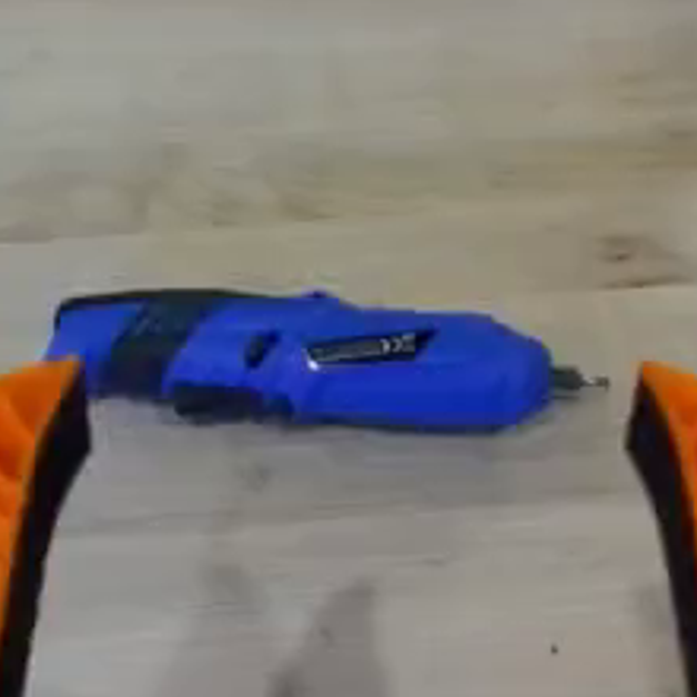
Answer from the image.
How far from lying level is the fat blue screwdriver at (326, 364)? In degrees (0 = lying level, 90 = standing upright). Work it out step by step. Ends: right (603, 388); left (49, 340)
Axis, left to right (right, down, forward): (0.99, 0.08, -0.08)
Up: (-0.01, -0.36, -0.93)
Result: 2°
